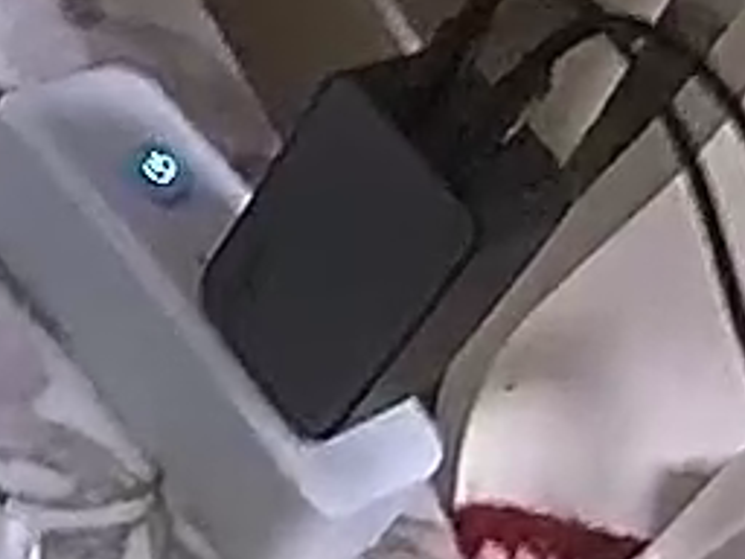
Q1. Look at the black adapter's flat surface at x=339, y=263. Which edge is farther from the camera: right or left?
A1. Left

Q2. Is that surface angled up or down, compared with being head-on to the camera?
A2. Down

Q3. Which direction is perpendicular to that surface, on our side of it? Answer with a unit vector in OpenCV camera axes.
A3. (-0.58, 0.24, -0.78)

